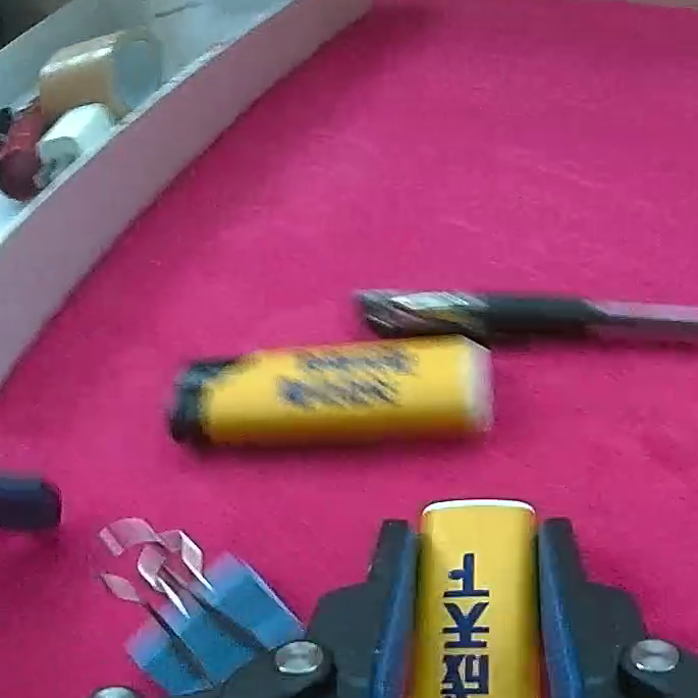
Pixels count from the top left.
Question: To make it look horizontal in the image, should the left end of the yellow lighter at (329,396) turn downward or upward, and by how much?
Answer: Turn it upward by 3 deg

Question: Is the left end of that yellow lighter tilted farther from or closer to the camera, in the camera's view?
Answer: Farther from the camera

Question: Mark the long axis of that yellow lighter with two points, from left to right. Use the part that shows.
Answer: (167,405) and (491,386)

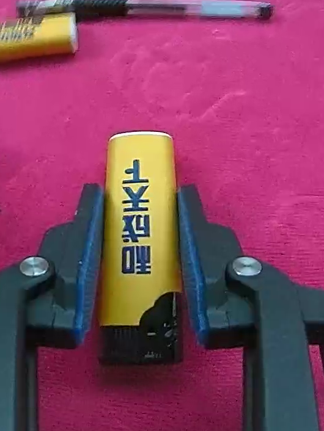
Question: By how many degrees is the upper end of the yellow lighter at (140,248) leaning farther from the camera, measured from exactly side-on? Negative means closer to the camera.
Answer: 15

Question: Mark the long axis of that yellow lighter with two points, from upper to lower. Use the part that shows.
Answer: (143,131) and (137,364)

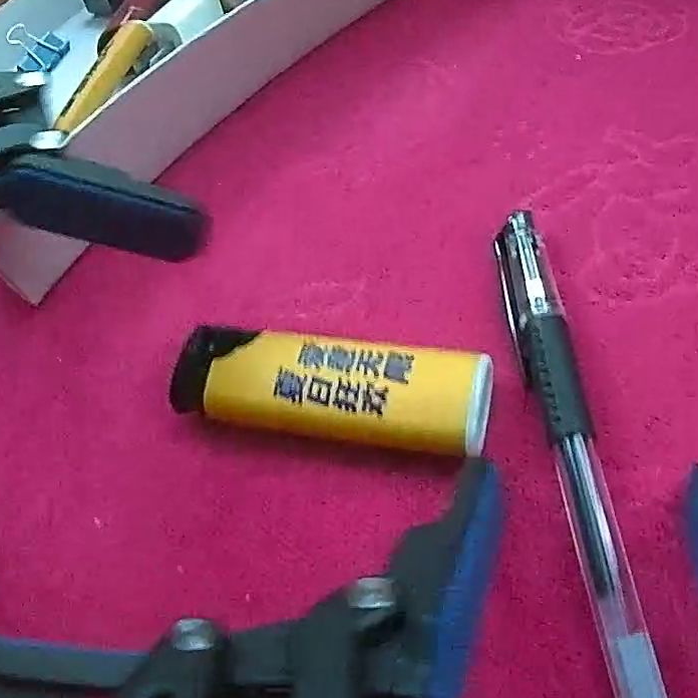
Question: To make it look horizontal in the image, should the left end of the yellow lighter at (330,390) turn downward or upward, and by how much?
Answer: Turn it downward by 8 deg

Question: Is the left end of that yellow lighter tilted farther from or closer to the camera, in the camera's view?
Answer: Farther from the camera

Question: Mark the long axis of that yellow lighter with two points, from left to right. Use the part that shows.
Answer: (173,366) and (489,410)

